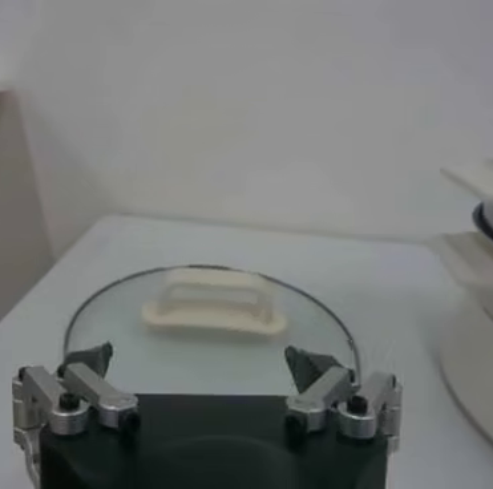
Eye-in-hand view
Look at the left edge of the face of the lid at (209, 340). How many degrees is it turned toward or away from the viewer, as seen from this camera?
6° toward the viewer.

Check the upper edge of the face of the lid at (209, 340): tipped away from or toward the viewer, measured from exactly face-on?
Away from the viewer.

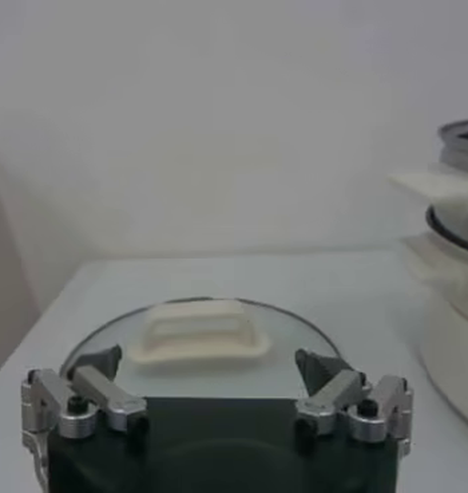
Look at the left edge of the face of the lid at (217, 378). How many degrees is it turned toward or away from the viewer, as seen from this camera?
3° away from the viewer.

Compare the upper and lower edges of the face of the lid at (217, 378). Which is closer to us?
The lower edge.

